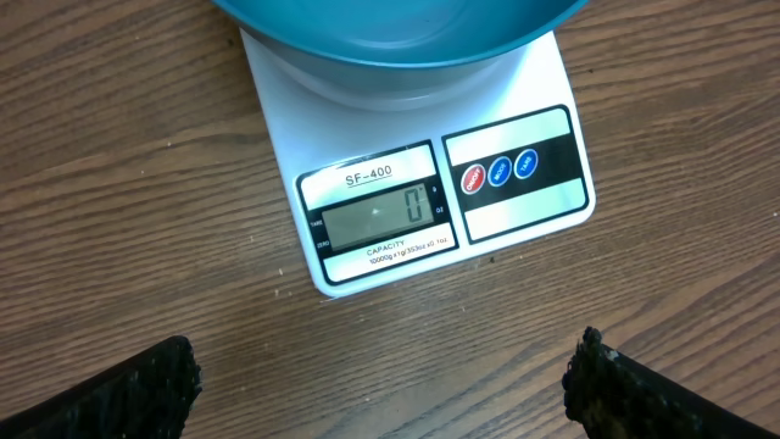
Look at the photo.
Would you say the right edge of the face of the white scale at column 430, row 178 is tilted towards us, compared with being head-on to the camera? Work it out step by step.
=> Normal (right, down, forward): x=0.11, y=0.04, z=-0.99
Result: No.
